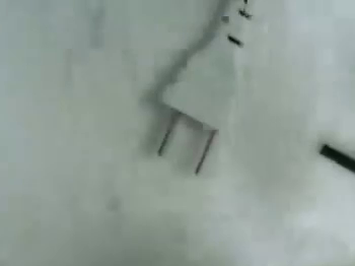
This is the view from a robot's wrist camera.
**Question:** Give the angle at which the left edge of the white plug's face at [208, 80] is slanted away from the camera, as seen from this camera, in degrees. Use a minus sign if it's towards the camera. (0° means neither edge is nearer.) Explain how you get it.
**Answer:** Normal (right, down, forward): x=-0.20, y=0.10, z=-0.98
Result: 8

